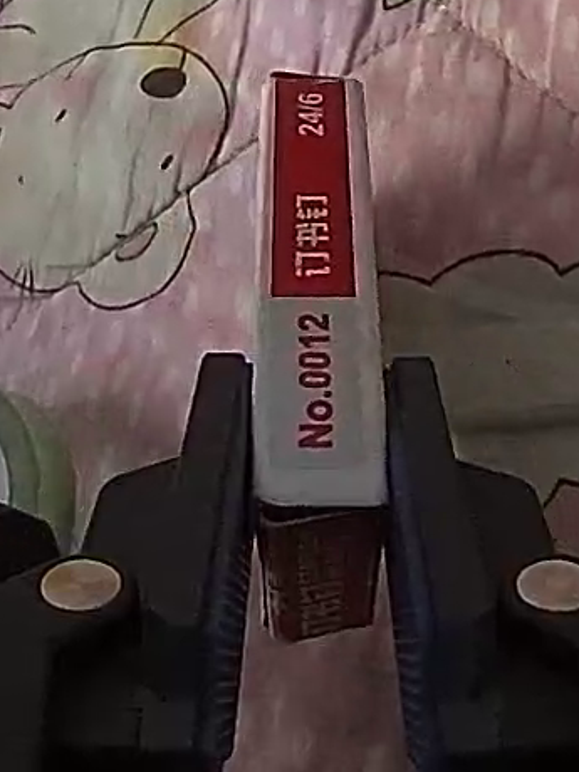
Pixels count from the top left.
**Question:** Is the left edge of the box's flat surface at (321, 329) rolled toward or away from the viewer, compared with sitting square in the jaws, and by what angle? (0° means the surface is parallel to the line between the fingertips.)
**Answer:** Toward the viewer by 1°

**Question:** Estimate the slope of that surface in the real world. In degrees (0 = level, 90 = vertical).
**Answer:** 36°

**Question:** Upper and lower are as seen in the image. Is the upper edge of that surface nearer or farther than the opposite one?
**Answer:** Farther

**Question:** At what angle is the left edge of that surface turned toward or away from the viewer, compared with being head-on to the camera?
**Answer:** Toward the viewer by 1°

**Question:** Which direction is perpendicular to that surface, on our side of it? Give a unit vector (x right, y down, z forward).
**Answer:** (0.00, -0.53, -0.85)

